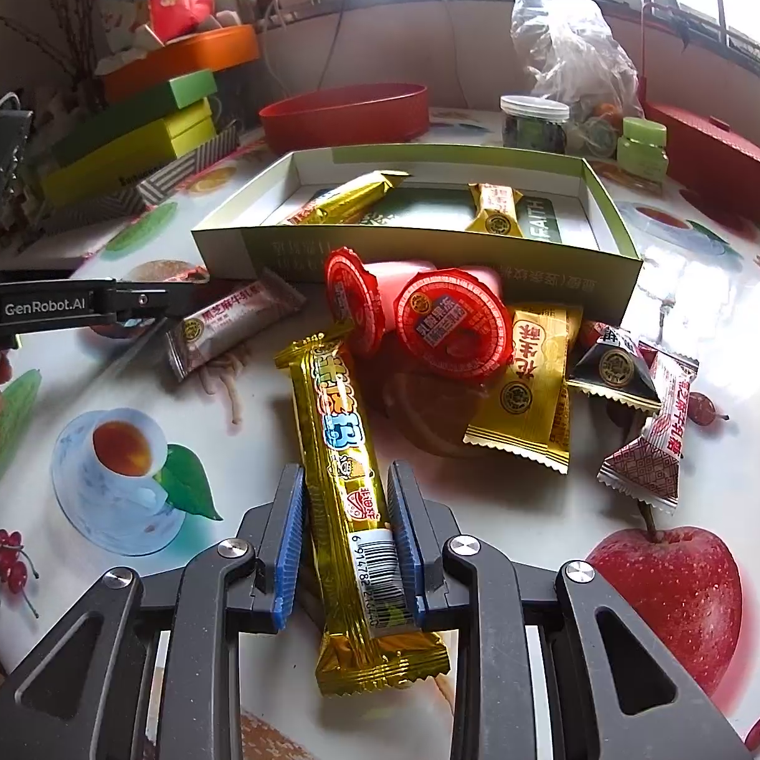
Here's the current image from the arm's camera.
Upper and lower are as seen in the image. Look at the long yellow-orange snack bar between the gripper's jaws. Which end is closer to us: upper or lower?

Lower

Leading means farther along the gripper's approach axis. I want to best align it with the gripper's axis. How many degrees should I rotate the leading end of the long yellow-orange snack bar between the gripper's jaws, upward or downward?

Turn it 36 degrees down

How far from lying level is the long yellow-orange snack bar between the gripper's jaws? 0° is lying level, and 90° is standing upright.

3 degrees

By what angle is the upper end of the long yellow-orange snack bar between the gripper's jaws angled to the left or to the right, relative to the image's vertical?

9 degrees left

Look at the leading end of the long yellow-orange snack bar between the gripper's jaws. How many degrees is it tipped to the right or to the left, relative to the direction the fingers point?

11 degrees left

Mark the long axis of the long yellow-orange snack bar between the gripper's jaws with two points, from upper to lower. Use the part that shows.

(316,329) and (375,689)

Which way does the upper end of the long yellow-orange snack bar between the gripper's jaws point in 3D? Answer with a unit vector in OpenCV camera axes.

[-0.21, -0.78, 0.59]

